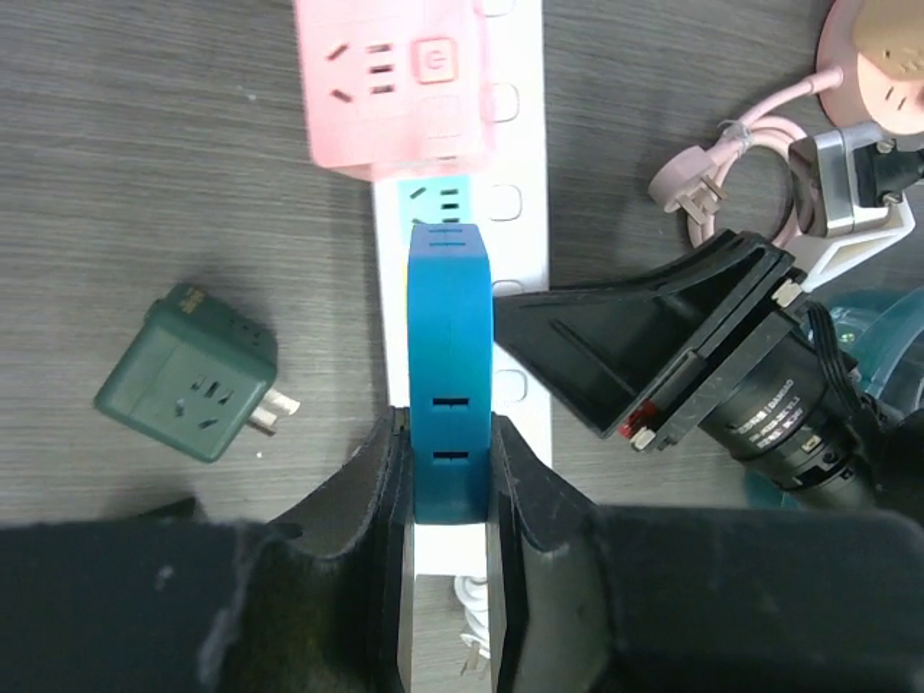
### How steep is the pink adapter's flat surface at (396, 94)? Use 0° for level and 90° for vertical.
19 degrees

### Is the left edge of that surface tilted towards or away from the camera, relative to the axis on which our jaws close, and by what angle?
3 degrees away

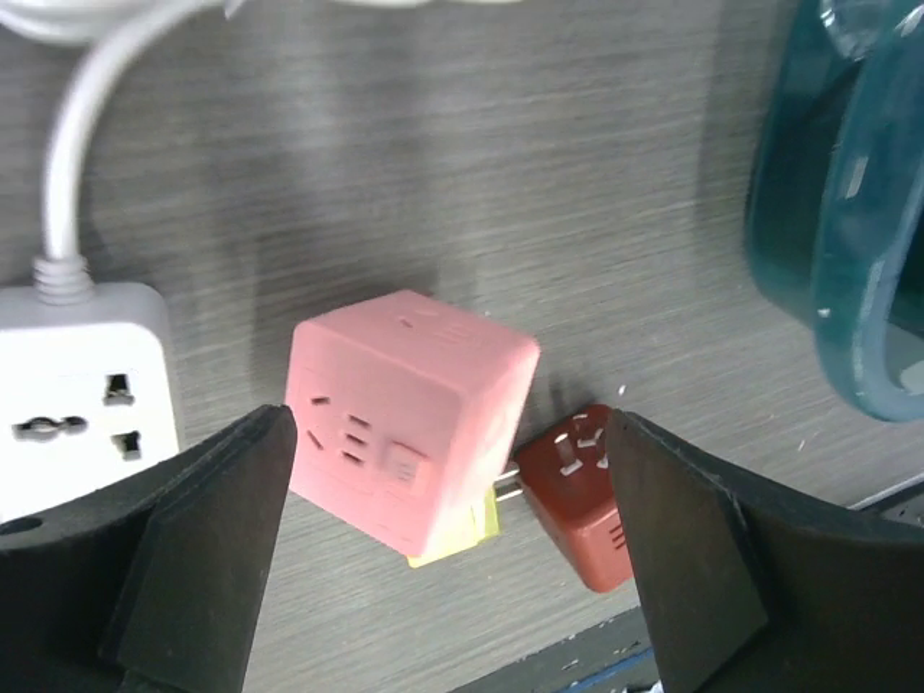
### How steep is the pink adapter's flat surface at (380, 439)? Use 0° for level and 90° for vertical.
46 degrees

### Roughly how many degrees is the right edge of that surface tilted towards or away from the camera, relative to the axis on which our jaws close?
22 degrees towards

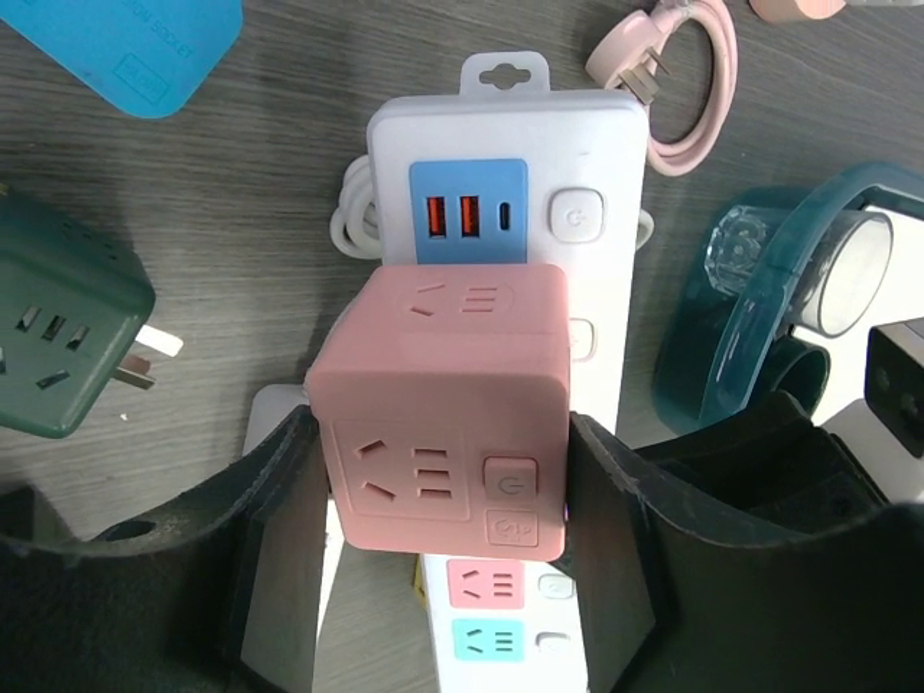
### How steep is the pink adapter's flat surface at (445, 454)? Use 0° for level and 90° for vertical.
41 degrees

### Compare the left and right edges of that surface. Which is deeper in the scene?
left

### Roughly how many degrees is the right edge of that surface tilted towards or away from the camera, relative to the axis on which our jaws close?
8 degrees towards

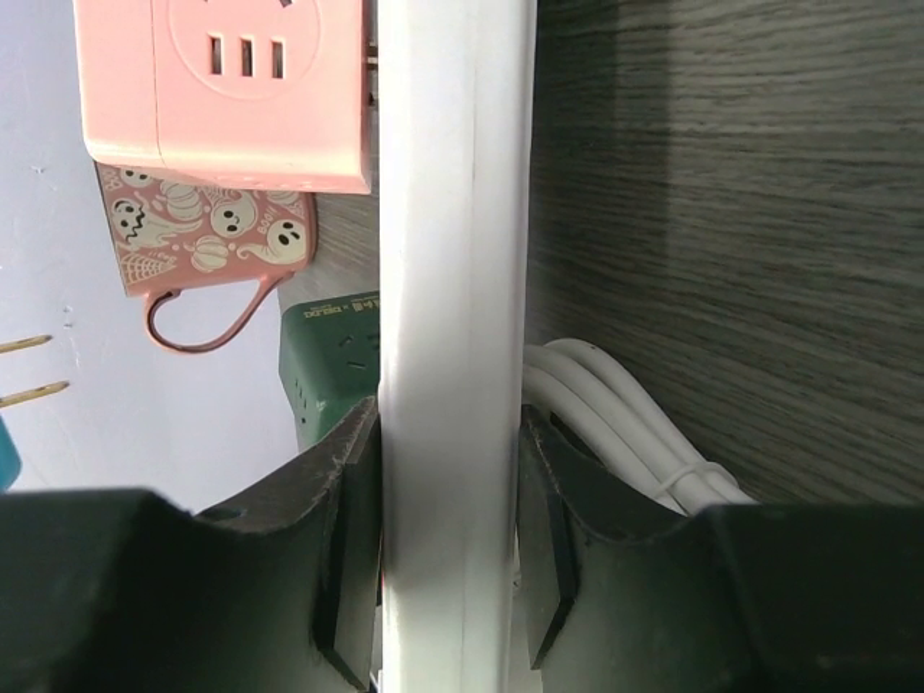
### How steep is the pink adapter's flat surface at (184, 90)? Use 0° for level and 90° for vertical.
69 degrees

